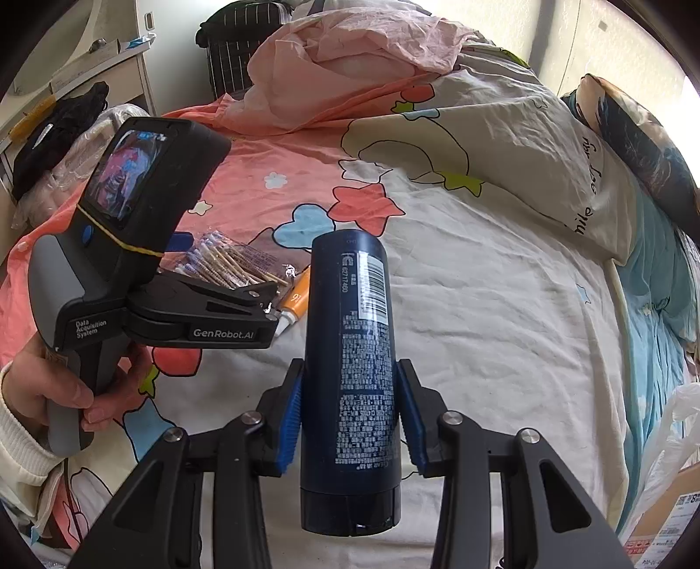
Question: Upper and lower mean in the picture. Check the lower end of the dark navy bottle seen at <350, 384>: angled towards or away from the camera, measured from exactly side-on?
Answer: towards the camera

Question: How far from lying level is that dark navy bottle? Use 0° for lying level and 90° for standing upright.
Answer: 3 degrees

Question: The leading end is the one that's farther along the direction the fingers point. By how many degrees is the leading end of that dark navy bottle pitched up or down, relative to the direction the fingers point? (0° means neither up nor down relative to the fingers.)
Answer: 47 degrees up

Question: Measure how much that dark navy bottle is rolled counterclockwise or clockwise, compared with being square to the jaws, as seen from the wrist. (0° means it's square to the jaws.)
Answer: 0 degrees

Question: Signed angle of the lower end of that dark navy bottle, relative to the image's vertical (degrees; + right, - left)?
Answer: 0

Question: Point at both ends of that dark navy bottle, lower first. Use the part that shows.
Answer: <349, 536> and <351, 229>

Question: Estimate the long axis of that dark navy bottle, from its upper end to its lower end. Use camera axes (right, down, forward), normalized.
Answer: x=-0.01, y=0.85, z=-0.52

